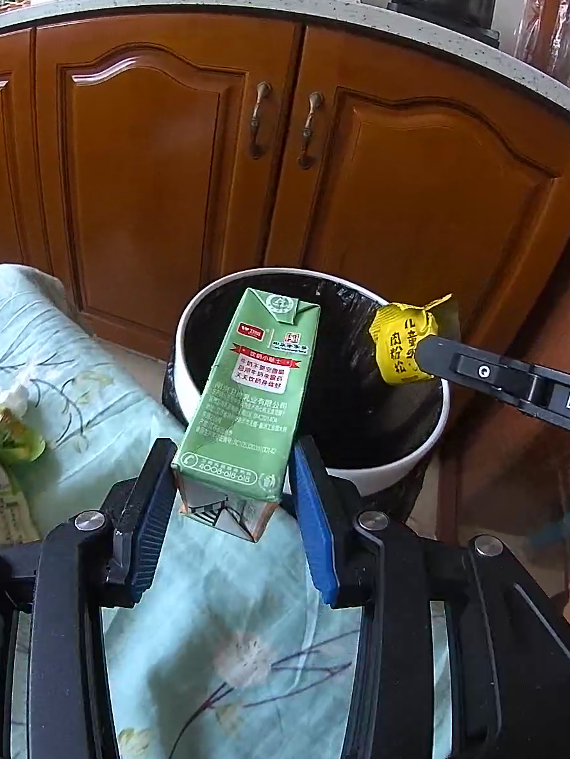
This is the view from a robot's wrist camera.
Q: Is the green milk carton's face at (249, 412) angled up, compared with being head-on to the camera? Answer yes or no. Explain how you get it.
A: Normal (right, down, forward): [0.15, -0.62, -0.77]
Result: Yes
